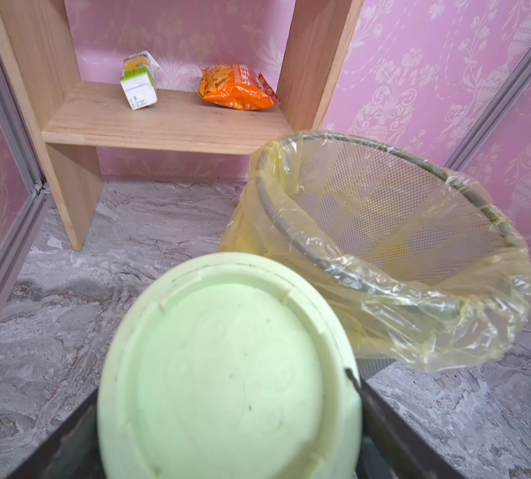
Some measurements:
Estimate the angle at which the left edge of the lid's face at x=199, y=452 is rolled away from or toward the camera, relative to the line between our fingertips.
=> 0 degrees.
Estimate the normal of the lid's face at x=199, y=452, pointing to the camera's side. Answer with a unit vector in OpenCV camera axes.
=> (0.10, -0.54, -0.84)
